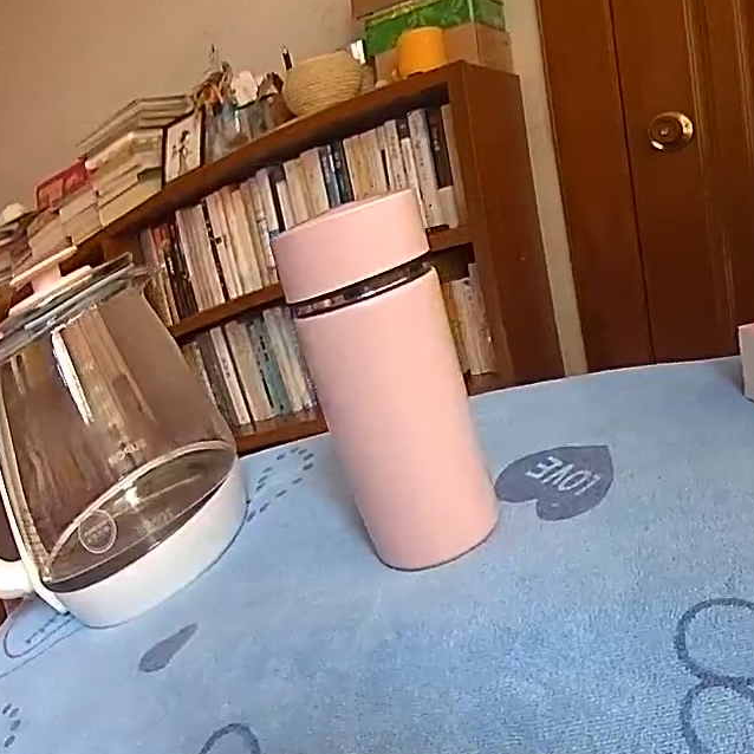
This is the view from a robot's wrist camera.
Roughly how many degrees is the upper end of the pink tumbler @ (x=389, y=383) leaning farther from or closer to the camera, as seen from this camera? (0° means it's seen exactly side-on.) closer to the camera by 16°
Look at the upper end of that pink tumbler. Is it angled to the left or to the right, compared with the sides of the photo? to the left
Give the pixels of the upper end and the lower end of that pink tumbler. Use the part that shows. (x=346, y=204) and (x=444, y=561)
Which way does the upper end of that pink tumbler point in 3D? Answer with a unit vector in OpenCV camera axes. x=-0.29, y=-0.92, z=-0.25
